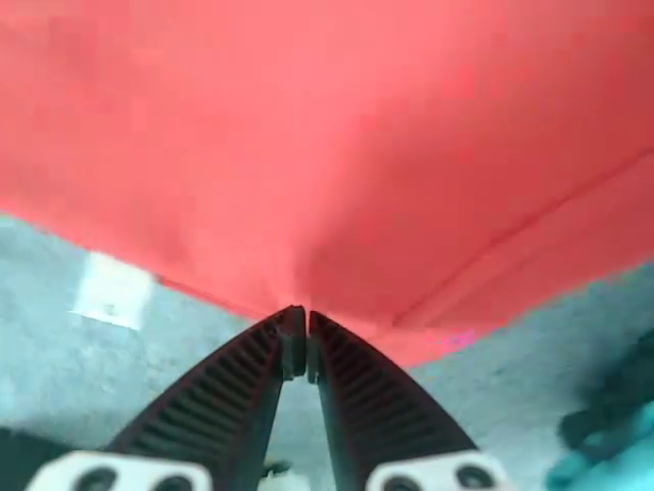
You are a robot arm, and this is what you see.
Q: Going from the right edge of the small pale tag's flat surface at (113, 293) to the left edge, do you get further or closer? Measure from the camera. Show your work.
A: Normal (right, down, forward): (-0.10, 0.60, -0.79)
Result: further
